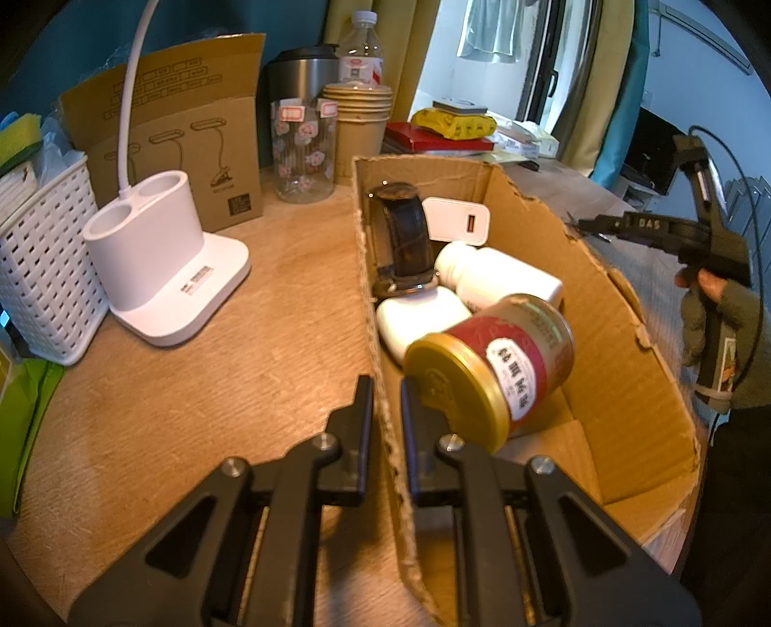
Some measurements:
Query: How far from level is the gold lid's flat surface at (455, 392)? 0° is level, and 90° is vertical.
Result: 81°
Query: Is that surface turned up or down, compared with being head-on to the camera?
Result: down
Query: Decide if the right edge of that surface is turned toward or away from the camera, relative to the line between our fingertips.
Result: toward
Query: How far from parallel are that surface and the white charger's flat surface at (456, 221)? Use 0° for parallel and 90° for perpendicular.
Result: 47°
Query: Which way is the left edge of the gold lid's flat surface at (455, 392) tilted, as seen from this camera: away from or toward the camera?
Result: away
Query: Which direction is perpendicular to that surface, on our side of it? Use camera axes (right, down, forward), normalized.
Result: (-0.78, 0.28, -0.56)
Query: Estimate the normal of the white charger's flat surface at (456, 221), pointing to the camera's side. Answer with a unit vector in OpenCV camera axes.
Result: (-0.10, 0.27, -0.96)
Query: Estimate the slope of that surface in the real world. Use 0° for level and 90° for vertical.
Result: 59°
